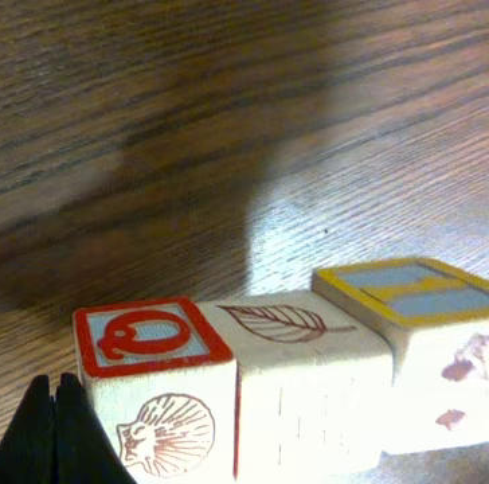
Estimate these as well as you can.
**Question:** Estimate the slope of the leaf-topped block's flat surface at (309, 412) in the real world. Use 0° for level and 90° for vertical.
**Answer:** 15°

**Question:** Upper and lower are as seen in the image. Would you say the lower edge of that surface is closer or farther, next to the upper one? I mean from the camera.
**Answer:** Farther

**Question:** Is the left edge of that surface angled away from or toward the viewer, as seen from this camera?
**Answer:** Toward

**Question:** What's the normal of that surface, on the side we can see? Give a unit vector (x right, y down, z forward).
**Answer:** x=0.49, y=0.25, z=-0.84

